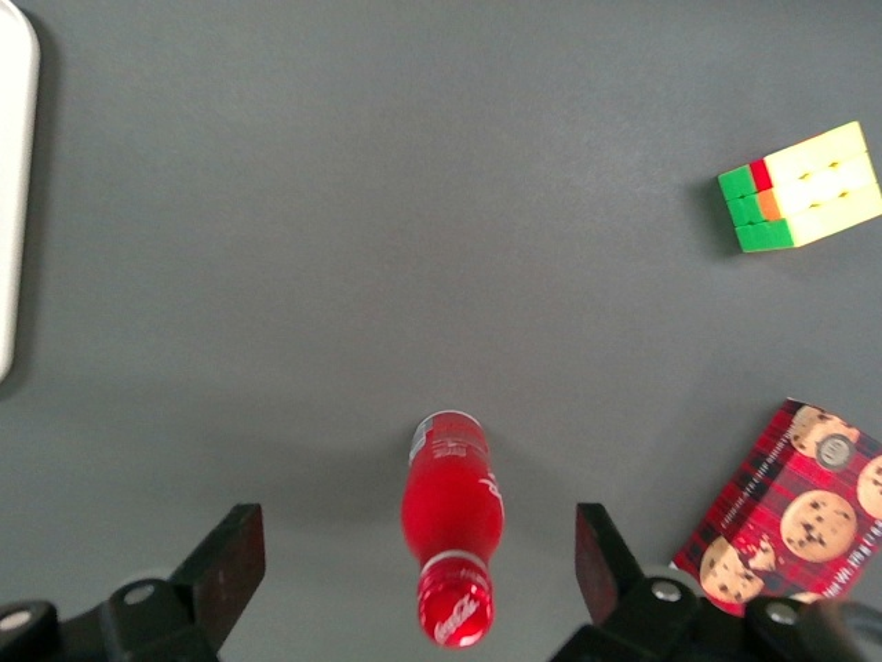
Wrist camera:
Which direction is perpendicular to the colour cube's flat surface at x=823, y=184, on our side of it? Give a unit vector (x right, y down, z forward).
[-0.02, 0.09, -1.00]
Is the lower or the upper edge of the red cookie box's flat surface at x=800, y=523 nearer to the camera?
Upper.
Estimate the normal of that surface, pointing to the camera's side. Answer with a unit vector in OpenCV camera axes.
[-0.01, 0.10, -1.00]
